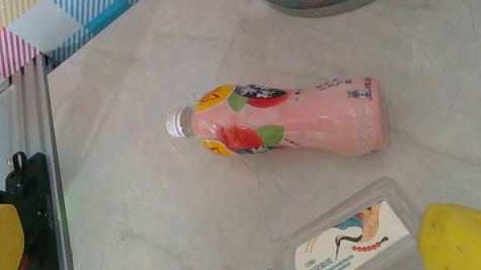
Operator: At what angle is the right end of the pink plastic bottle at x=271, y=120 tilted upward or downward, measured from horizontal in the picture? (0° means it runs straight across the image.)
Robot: 2° upward
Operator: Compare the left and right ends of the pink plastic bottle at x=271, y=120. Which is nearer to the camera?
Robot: The right end
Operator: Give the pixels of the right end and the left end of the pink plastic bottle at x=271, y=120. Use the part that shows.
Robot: x=383, y=115 and x=167, y=124
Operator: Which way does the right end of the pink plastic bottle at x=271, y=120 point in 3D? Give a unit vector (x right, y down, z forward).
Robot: (0.92, -0.03, -0.40)
